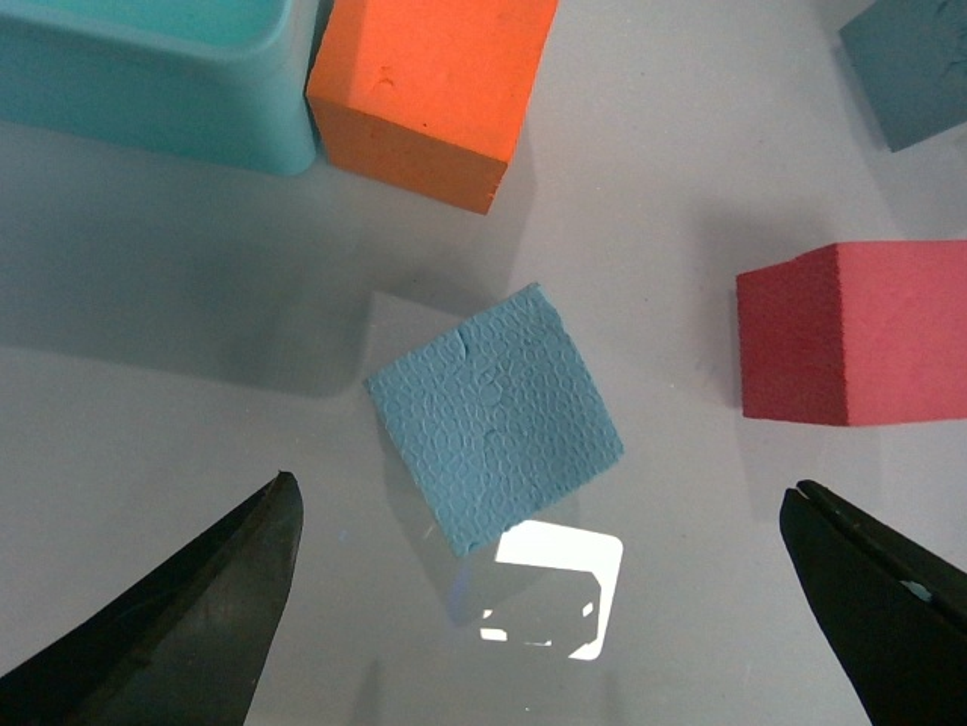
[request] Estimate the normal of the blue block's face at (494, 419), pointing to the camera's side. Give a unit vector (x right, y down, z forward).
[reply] x=0.15, y=-0.06, z=-0.99
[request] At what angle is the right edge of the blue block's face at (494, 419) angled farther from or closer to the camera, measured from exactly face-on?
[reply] 10° farther from the camera
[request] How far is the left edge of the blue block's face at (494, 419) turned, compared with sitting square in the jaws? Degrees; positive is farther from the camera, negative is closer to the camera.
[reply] -7
